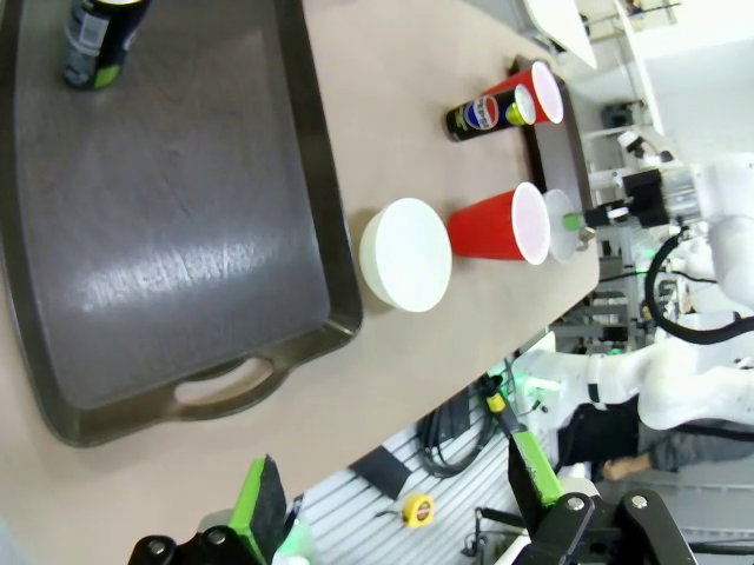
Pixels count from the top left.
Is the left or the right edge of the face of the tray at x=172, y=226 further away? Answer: right
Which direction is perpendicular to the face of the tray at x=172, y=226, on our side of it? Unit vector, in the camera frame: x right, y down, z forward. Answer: [0.70, -0.05, -0.71]
